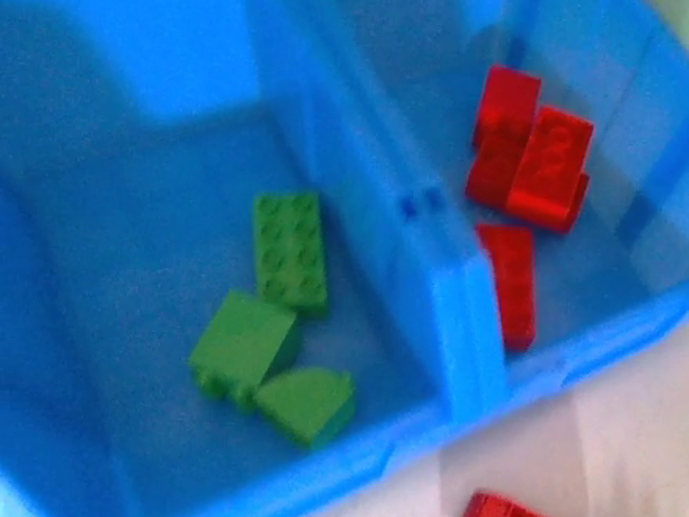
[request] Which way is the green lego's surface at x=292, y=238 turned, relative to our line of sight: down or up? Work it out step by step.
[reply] Normal (right, down, forward): (-0.06, -0.49, -0.87)
Result: up
